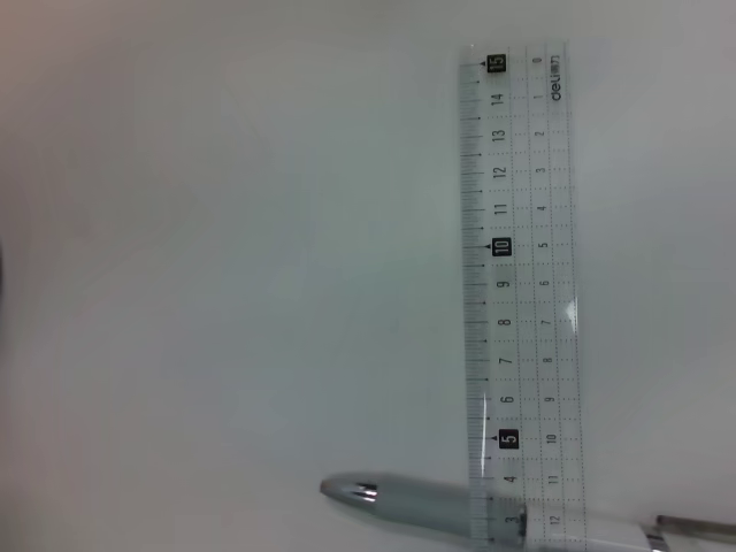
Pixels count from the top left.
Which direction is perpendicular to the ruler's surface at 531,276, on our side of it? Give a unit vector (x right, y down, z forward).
(-0.13, -0.01, -0.99)
